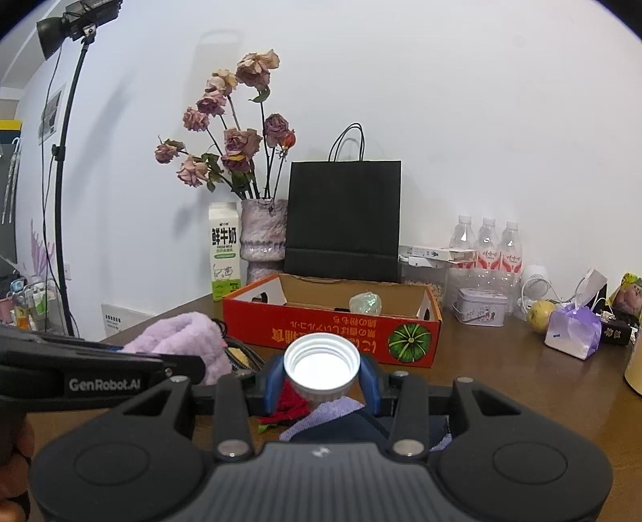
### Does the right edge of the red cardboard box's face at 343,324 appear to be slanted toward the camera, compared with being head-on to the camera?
Yes.

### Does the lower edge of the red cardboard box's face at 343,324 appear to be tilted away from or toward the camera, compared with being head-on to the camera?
Away.

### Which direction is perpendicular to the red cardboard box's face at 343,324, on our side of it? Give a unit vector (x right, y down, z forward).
[-0.26, 0.17, -0.95]

